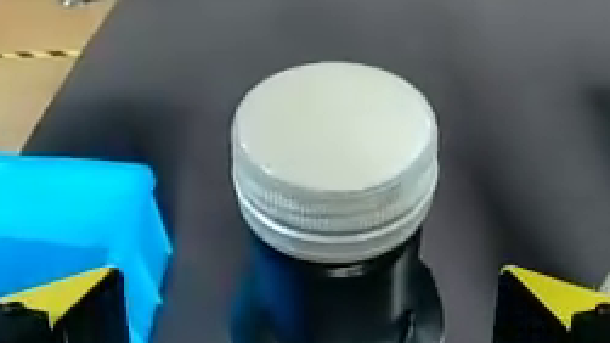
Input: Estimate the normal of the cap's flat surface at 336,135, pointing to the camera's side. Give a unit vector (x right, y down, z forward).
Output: x=-0.07, y=-0.64, z=-0.76
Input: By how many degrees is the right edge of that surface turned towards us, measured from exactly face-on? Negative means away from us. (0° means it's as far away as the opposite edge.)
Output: 2
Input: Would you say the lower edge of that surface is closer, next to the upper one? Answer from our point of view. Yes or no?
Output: yes
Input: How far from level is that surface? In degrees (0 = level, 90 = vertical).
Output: 5 degrees
